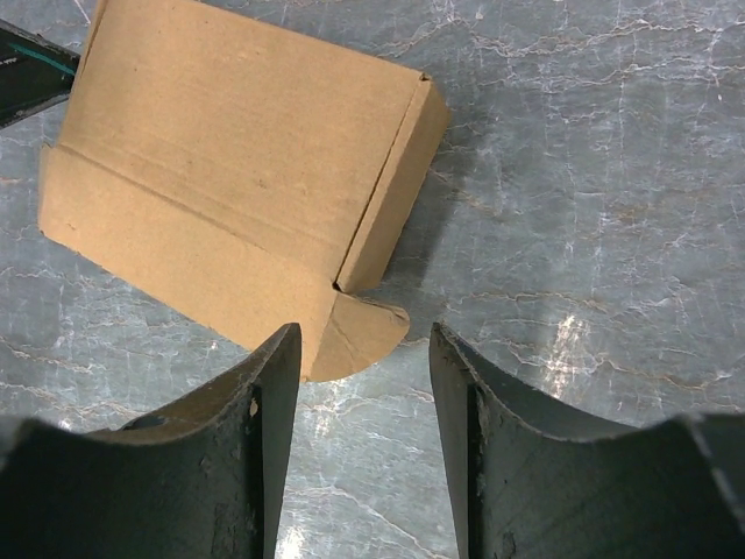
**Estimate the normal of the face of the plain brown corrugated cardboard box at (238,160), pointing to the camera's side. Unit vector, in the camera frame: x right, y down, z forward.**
x=-0.30, y=0.01, z=-0.95

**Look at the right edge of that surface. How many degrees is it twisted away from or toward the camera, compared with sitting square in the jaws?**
18° toward.

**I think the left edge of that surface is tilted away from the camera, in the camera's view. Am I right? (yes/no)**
Yes.

